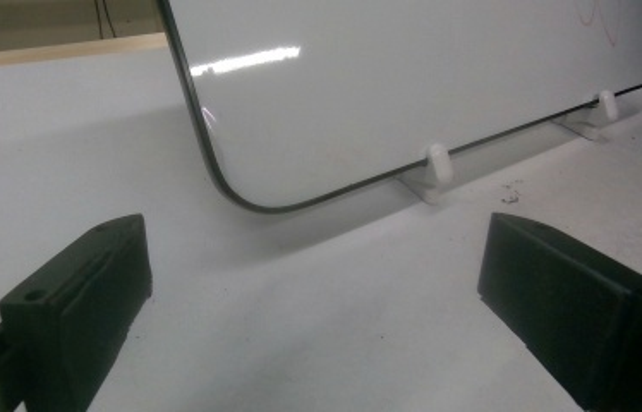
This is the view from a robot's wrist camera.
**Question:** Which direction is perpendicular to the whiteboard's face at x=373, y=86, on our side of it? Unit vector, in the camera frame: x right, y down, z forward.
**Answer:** (0.49, 0.02, -0.87)

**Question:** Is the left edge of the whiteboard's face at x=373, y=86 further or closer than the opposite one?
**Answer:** closer

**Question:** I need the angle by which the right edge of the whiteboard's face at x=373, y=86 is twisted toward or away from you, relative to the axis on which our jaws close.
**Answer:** 23 deg away

